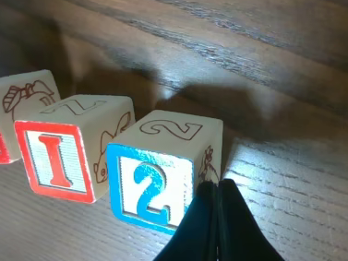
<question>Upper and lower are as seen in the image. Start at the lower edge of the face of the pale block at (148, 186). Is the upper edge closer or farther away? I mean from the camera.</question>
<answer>closer</answer>
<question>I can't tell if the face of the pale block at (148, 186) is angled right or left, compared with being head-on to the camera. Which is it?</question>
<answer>left</answer>
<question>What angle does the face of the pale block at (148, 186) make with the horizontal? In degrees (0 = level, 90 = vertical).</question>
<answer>2 degrees</answer>
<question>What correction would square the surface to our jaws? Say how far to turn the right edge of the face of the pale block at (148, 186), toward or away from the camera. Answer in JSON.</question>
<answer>{"turn": "away", "degrees": 17}</answer>
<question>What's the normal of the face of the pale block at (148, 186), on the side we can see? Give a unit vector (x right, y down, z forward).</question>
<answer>x=-0.41, y=0.38, z=-0.83</answer>
